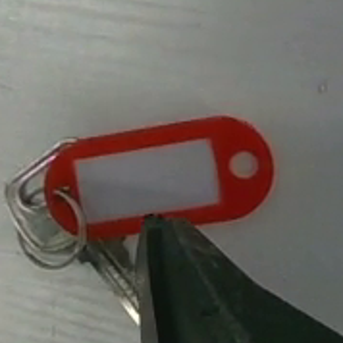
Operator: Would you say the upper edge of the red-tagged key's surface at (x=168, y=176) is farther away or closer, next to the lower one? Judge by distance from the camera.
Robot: closer
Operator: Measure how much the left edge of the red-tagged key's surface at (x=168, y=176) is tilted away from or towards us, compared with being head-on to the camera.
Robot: 5 degrees away from us
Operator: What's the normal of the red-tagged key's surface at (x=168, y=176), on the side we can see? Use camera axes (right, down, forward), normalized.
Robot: (-0.08, 0.22, -0.97)
